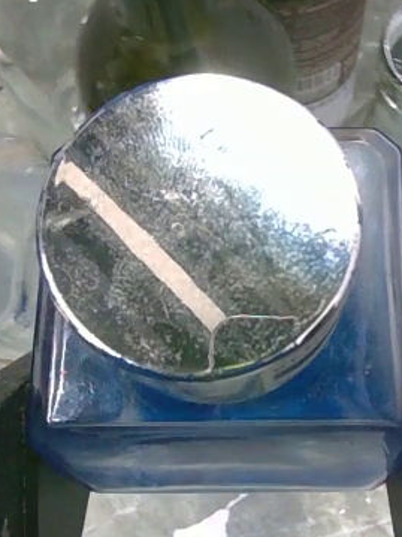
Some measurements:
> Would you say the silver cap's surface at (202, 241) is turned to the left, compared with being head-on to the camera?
Yes.
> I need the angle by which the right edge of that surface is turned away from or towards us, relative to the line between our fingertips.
Towards us by 3°.
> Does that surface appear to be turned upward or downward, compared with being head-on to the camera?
Upward.
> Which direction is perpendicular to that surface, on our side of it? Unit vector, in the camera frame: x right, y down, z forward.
(-0.15, -0.27, -0.95)
